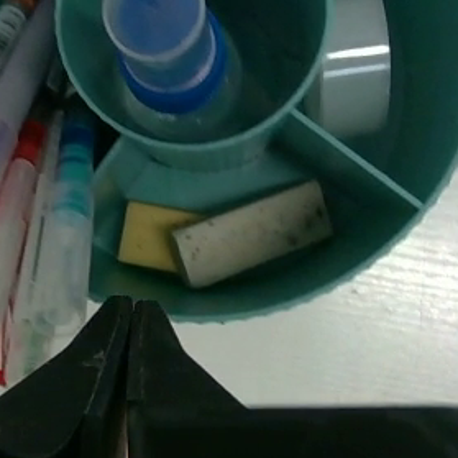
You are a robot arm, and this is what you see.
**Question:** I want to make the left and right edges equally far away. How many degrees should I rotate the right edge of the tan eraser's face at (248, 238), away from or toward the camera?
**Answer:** Turn it 9° toward the camera

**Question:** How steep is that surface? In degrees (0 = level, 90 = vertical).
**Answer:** 9°

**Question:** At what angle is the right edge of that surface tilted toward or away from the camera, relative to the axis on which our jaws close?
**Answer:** 1° away

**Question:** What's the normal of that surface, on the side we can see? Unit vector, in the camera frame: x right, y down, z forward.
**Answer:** (0.12, -0.08, -0.99)

